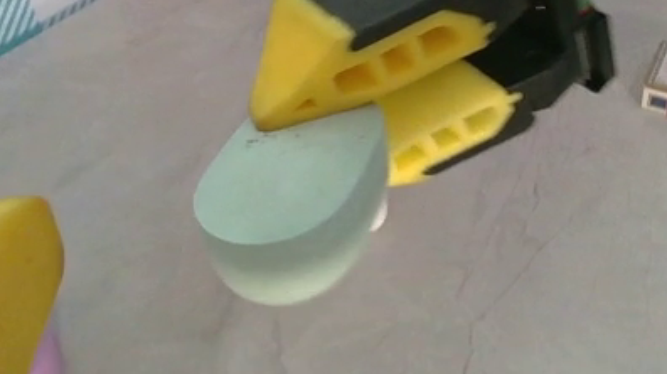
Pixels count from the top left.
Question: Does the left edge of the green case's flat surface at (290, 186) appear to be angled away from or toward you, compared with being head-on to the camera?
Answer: Away

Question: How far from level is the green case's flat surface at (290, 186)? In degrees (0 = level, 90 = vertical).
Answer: 8 degrees

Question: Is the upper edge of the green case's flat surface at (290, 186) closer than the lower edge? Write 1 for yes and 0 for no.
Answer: 0

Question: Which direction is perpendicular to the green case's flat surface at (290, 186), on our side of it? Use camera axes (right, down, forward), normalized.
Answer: (-0.12, -0.61, -0.78)

